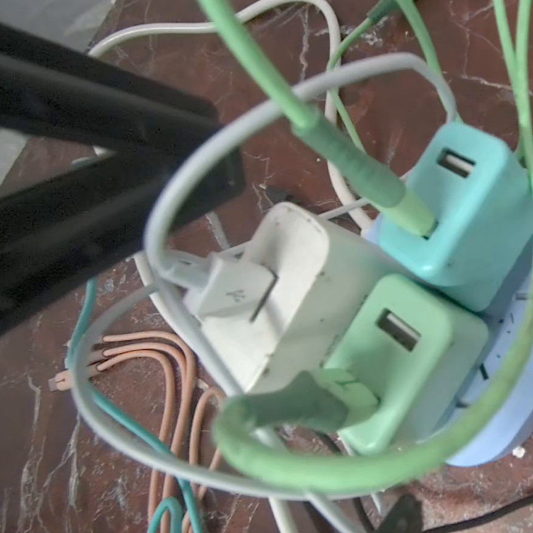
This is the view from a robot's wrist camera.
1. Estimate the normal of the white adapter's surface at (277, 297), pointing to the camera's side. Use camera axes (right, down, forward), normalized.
(-0.71, -0.21, -0.67)
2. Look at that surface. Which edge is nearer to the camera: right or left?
the right edge
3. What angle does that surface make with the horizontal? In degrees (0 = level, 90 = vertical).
3°
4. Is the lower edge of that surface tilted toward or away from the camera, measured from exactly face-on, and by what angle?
toward the camera by 13°
